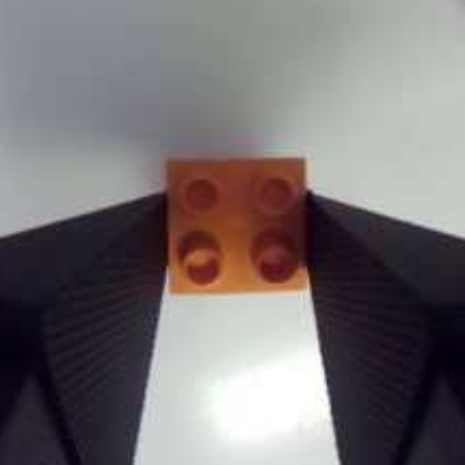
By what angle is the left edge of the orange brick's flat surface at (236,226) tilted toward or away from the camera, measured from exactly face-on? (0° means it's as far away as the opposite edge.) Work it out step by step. Normal (right, down, forward): [-0.01, 0.15, -0.99]
Result: 0 deg
